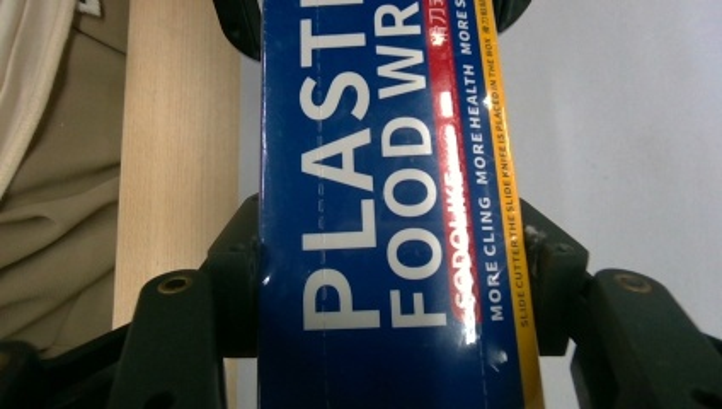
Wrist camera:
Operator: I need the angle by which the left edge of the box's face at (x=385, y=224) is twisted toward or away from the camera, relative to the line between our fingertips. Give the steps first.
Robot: Normal (right, down, forward): x=-0.02, y=-0.20, z=-0.98
Line between the fingertips: x=1.00, y=0.01, z=0.01
Result: 2 deg away from the camera
